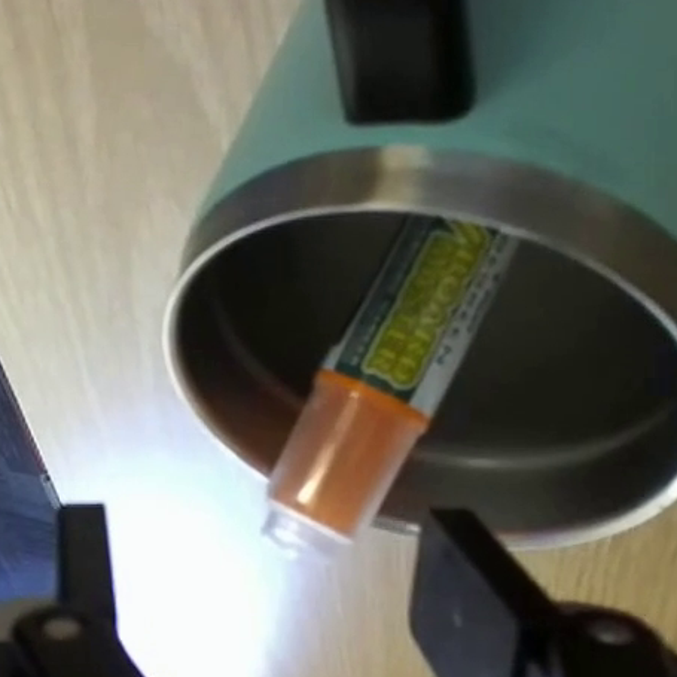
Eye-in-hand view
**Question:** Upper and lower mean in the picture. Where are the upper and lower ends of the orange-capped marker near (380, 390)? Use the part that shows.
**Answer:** (472, 221) and (292, 550)

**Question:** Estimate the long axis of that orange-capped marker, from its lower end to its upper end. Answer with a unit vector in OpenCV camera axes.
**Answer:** x=0.46, y=-0.89, z=0.02

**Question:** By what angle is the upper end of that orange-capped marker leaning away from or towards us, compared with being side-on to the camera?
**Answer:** 0°

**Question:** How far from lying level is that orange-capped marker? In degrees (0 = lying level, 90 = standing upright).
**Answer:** 52°

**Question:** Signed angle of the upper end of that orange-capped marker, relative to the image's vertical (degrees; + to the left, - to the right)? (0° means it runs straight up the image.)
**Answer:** -29

